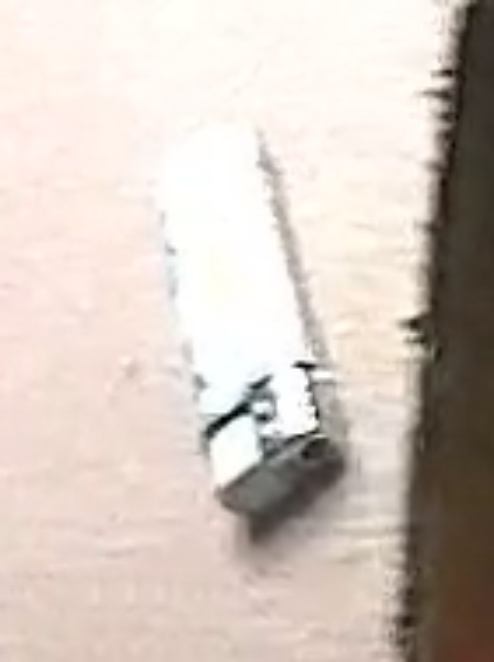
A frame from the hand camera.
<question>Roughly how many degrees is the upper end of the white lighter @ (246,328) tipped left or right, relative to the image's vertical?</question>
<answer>left by 12°</answer>
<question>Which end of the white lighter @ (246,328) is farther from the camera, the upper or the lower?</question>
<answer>upper</answer>
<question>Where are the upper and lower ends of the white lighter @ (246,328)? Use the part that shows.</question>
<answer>(206,131) and (290,524)</answer>
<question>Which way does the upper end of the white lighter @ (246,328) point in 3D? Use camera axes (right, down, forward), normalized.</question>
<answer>x=-0.16, y=-0.70, z=0.70</answer>
